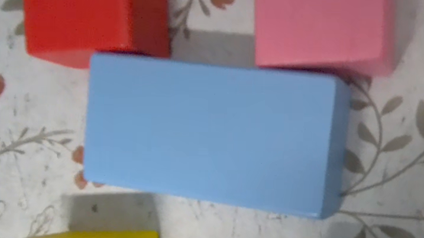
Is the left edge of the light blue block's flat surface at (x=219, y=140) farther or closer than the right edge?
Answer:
farther
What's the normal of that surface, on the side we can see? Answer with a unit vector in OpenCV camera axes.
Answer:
(-0.52, -0.08, -0.85)
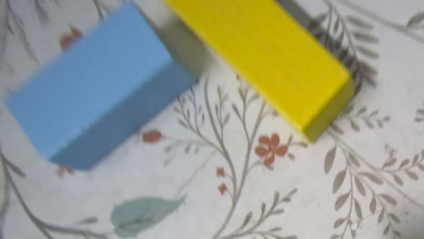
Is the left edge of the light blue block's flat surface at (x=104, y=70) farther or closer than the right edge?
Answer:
farther
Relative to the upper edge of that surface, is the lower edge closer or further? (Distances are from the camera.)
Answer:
closer
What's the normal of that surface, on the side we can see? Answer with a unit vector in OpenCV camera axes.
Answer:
(-0.50, -0.38, -0.78)
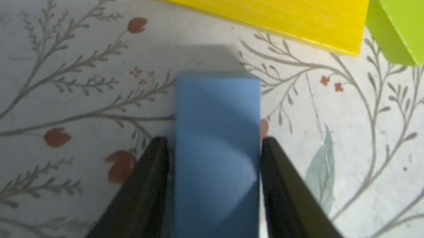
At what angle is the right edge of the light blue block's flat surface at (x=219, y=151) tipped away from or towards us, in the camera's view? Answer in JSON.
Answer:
{"direction": "away", "degrees": 8}
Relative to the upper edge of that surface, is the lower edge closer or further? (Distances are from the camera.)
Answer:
further
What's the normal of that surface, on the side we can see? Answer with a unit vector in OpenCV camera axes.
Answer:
(0.11, 0.28, -0.95)
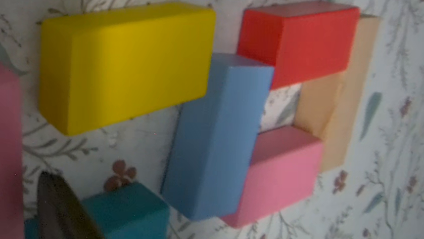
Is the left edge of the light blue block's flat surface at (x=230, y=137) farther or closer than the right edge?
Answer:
closer
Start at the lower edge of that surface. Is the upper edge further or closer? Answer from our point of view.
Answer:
closer
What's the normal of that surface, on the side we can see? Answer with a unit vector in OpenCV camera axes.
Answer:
(0.78, 0.40, -0.49)
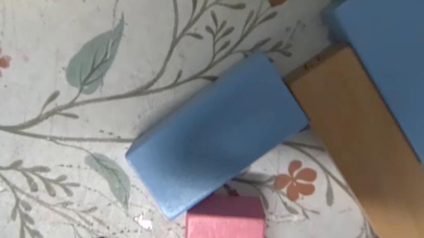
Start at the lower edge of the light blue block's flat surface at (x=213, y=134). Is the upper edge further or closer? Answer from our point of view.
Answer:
closer
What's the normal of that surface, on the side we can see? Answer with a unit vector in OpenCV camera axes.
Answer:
(-0.02, 0.26, -0.96)
